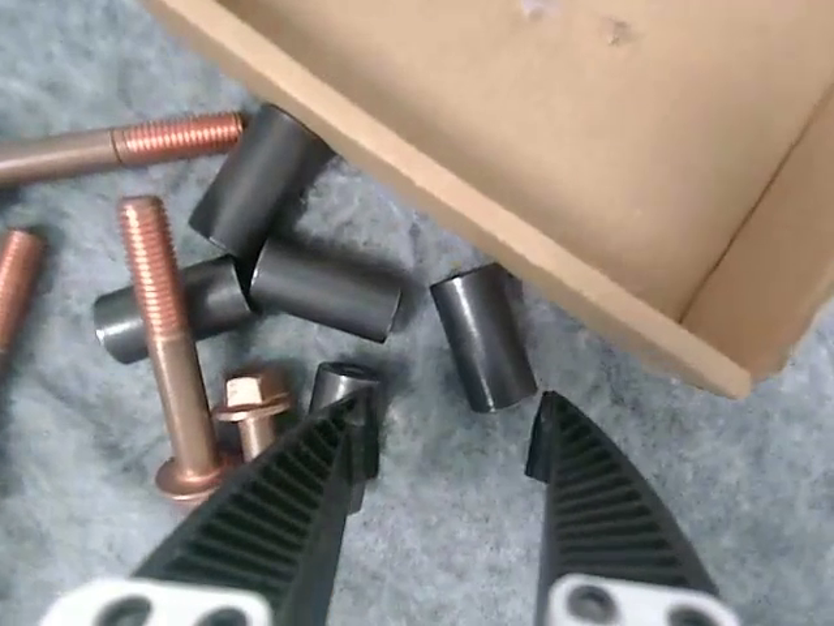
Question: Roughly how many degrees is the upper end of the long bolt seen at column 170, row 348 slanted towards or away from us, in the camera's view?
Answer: Towards by 17 degrees

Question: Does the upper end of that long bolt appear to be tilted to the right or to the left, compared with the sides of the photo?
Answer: Left

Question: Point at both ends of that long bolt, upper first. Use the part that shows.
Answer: column 136, row 197 and column 204, row 495

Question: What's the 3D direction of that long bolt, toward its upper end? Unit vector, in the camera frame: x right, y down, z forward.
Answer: [-0.09, -0.95, -0.28]

